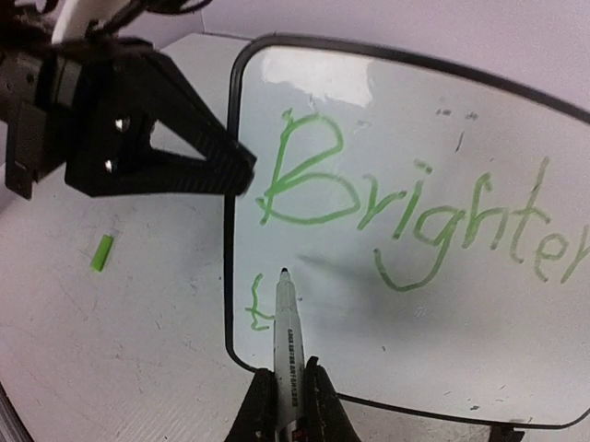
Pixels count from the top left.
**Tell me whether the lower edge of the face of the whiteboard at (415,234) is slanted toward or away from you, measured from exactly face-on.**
away

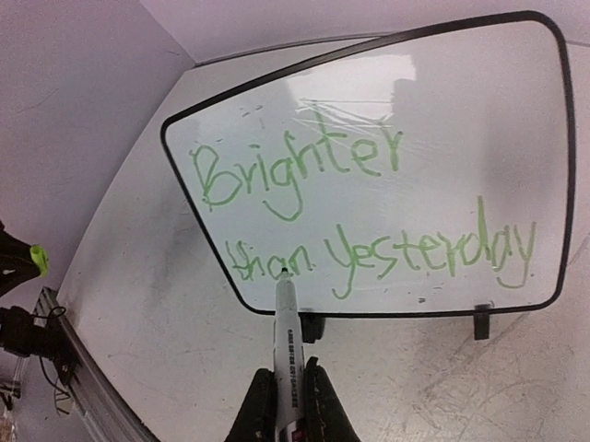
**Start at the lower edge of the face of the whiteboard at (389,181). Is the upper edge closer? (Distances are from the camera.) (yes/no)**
yes

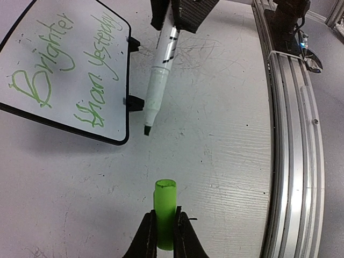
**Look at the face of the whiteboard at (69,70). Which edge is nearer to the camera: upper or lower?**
lower

